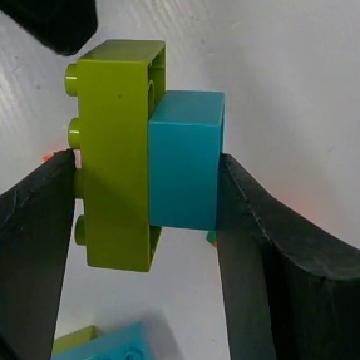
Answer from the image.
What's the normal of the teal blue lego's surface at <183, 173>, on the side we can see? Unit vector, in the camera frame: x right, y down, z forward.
[-0.11, 0.38, -0.92]
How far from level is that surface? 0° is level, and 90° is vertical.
14°
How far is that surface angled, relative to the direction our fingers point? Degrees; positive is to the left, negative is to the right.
9
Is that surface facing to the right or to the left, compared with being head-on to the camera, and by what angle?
left by 6°
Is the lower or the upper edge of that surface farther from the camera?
lower
